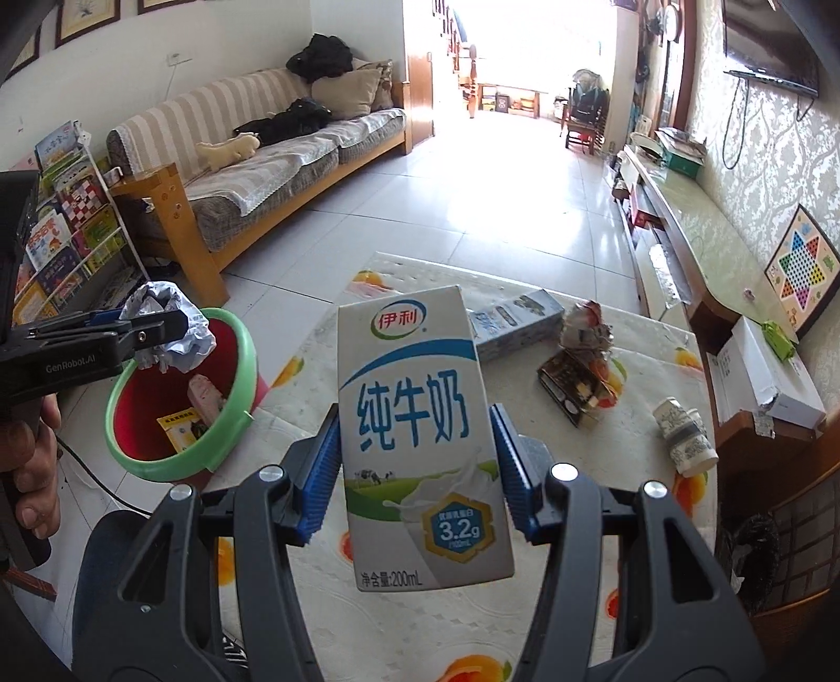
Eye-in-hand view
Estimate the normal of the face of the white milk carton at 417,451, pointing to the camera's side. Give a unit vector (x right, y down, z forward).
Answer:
(-0.13, -0.44, -0.89)
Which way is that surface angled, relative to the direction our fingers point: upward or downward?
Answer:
up
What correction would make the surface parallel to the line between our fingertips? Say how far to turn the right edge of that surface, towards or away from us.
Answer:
turn it away from us by 8 degrees
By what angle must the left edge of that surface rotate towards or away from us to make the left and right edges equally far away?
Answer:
turn it towards us by 8 degrees
